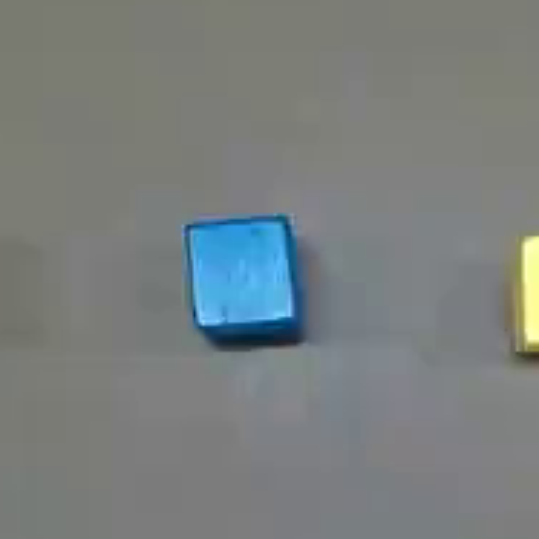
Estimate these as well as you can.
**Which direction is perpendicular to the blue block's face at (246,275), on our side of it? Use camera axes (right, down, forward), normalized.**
[-0.15, -0.19, -0.97]

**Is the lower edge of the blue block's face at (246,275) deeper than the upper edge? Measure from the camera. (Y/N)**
N

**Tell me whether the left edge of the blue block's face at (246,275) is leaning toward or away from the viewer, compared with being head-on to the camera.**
Away

